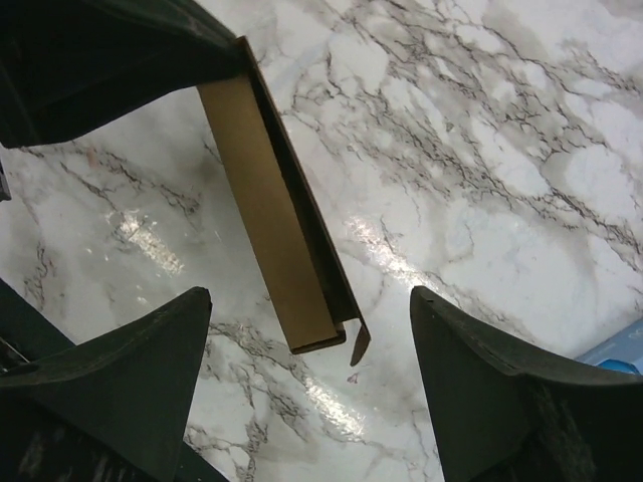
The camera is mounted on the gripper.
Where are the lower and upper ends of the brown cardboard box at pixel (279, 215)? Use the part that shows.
(338, 370) and (215, 46)
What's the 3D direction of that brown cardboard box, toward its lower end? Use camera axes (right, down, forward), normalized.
(0.34, 0.93, 0.13)
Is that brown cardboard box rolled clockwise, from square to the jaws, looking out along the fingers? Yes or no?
No
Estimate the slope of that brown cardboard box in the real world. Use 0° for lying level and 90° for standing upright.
2°
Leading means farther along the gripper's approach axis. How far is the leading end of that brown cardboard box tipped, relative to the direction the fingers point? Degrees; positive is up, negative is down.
48
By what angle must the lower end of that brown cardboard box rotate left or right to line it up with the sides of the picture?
Turn it 21° left
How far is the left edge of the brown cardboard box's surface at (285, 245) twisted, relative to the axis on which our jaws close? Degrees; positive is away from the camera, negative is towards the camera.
9
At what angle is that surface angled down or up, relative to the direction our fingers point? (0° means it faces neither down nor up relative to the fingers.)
39° up
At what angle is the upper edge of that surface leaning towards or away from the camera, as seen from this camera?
11° towards
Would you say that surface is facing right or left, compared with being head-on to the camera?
Left
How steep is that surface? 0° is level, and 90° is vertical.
17°
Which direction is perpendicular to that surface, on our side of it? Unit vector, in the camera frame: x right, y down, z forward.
(-0.17, 0.18, -0.97)
